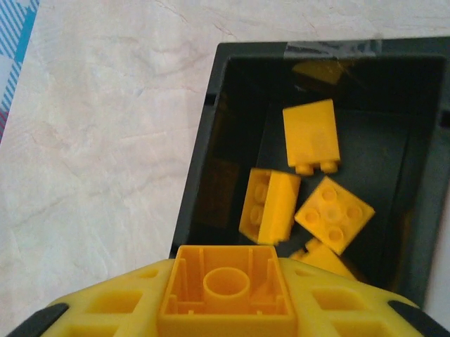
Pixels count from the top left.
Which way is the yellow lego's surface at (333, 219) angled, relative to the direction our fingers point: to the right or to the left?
To the left
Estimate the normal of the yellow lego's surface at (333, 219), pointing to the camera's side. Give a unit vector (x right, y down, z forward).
[-0.44, -0.05, -0.89]
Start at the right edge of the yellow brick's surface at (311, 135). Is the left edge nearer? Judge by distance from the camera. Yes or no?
No
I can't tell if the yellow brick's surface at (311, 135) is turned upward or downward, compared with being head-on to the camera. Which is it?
Upward
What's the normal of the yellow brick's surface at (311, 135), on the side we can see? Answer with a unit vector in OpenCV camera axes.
[-0.42, -0.12, -0.90]
